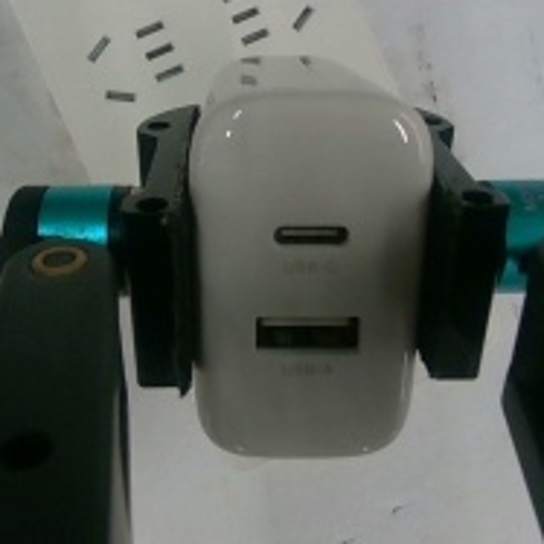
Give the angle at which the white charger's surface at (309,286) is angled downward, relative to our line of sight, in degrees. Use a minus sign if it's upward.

25

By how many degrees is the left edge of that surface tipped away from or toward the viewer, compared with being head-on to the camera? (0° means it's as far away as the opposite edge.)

3° toward

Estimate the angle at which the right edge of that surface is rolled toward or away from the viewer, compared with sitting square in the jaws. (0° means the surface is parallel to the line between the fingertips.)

3° toward

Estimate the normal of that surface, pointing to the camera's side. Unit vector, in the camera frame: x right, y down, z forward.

x=0.00, y=0.40, z=-0.92

